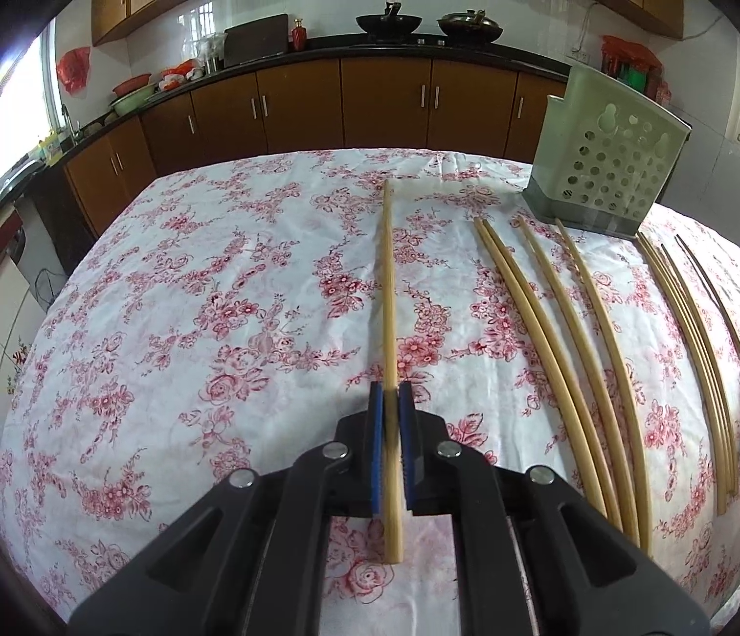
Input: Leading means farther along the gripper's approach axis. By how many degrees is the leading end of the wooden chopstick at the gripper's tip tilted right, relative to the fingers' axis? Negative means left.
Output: -1
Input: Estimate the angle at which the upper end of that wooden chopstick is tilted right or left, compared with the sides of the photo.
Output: 1° left
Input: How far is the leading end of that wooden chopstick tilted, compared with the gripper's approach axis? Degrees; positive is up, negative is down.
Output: 37
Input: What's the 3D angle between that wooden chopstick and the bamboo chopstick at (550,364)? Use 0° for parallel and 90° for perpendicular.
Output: 7°
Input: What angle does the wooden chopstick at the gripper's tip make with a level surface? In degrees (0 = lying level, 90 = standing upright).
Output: 0°
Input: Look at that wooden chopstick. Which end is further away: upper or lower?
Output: the upper end
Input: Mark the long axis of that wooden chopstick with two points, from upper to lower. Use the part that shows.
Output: (386,179) and (394,563)
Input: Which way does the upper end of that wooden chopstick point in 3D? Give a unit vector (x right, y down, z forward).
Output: [0.02, -0.79, 0.62]
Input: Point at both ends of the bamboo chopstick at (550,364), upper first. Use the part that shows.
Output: (475,218) and (598,518)
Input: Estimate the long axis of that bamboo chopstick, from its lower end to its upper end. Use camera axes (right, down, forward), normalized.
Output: [-0.10, -0.79, 0.61]
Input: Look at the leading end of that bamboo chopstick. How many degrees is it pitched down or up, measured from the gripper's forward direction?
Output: 38° up
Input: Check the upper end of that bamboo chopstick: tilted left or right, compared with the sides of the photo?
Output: left
